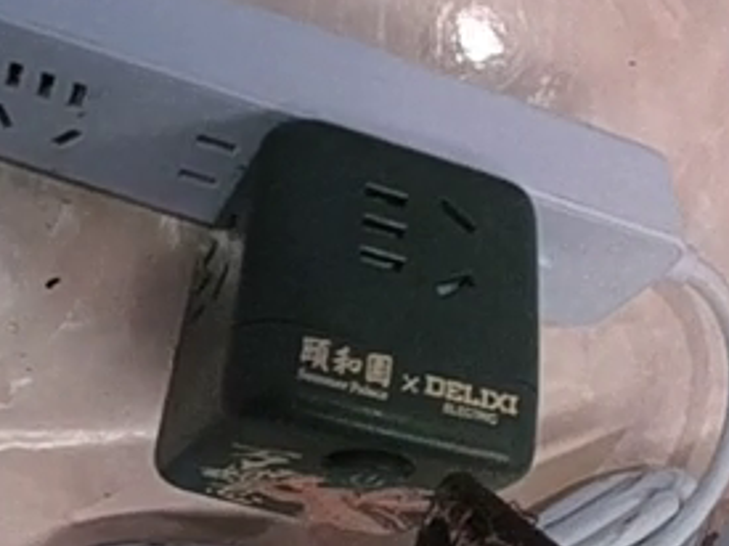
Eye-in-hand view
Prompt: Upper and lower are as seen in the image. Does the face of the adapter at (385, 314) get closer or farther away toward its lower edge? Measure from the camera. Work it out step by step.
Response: Normal (right, down, forward): [0.40, -0.35, -0.84]
Result: closer

